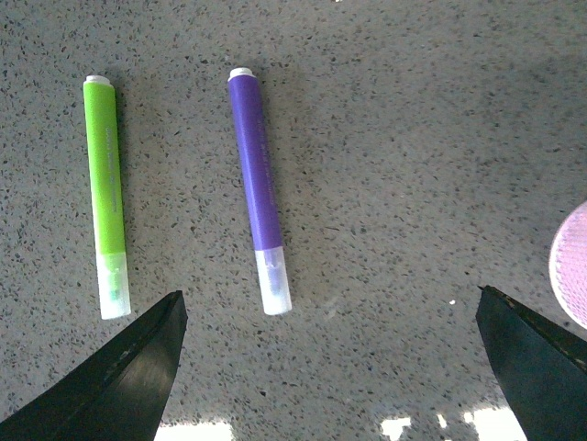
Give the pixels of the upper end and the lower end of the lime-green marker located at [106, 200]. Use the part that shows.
[97, 75] and [116, 317]
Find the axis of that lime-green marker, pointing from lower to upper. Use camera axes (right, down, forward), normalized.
[-0.06, -1.00, -0.02]
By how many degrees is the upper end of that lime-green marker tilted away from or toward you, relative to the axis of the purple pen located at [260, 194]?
Toward by 3 degrees
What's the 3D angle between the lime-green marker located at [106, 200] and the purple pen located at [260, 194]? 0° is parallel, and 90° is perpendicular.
5 degrees
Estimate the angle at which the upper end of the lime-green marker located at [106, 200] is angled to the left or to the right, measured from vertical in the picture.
Left by 4 degrees
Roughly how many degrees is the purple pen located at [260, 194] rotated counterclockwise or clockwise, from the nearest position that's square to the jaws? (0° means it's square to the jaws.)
CCW by 11 degrees
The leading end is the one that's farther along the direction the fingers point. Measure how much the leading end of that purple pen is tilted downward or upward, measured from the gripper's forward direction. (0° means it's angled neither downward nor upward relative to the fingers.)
Up by 61 degrees
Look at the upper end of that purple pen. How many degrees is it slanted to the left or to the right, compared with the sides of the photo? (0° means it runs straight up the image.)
Left by 8 degrees
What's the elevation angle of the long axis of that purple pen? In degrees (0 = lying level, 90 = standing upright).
2 degrees
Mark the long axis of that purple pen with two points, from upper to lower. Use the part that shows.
[242, 67] and [277, 314]
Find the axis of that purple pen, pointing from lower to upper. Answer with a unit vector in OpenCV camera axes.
[-0.14, -0.99, 0.00]
